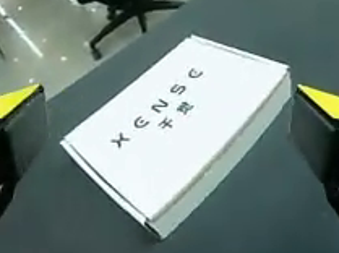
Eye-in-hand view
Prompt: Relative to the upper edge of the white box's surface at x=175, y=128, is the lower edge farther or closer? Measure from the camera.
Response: Closer.

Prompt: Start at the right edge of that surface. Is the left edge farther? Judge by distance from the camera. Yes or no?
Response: Yes.

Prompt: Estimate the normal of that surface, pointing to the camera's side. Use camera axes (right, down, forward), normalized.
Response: [-0.29, -0.63, -0.72]

